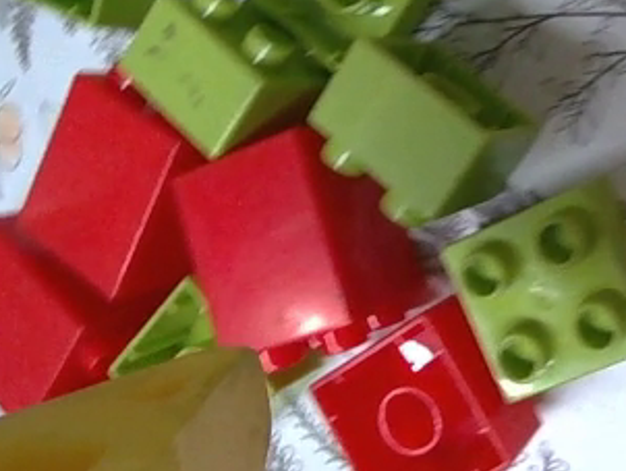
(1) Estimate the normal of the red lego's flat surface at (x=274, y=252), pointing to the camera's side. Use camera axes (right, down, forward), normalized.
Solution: x=-0.53, y=0.17, z=-0.83
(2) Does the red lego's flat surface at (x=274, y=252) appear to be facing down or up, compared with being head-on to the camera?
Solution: Down.
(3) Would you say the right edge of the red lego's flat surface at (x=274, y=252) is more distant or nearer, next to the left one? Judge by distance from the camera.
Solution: Nearer.
